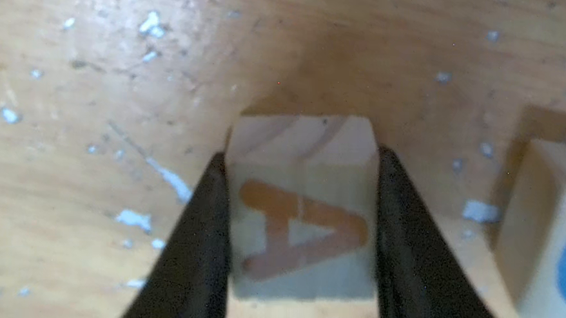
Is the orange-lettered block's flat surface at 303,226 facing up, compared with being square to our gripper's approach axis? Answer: Yes.
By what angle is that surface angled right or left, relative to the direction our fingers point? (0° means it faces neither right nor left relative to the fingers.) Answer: 0 degrees.
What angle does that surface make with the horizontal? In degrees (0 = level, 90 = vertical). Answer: 7 degrees.
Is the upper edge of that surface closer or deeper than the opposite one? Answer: Closer.
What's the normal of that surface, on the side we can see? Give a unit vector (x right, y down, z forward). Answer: (-0.01, 0.50, -0.87)
